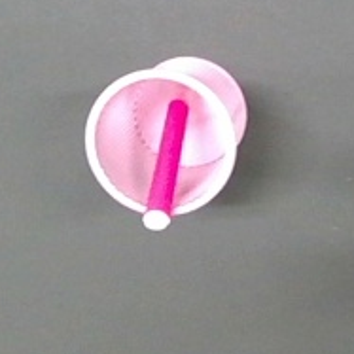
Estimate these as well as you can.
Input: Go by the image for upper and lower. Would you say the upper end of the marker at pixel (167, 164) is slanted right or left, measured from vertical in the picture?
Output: Right
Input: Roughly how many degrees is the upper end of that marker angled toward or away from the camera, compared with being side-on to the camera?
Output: 38 deg away
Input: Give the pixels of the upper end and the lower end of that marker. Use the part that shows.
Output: (180, 98) and (155, 230)
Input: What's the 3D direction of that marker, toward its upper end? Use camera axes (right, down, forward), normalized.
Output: x=0.14, y=-0.79, z=0.60
